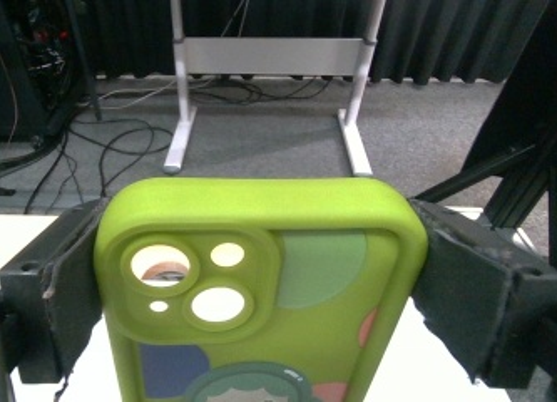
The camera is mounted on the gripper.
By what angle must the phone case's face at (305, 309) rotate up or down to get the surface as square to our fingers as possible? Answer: Turn it up by 7°
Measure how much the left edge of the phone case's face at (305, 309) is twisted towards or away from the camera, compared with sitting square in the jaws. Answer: Towards by 3°
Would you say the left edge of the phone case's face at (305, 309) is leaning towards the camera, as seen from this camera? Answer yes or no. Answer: Yes
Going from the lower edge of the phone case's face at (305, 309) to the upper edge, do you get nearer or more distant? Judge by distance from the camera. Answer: Nearer
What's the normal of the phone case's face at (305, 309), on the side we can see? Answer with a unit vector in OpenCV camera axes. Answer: [0.21, 0.43, -0.88]
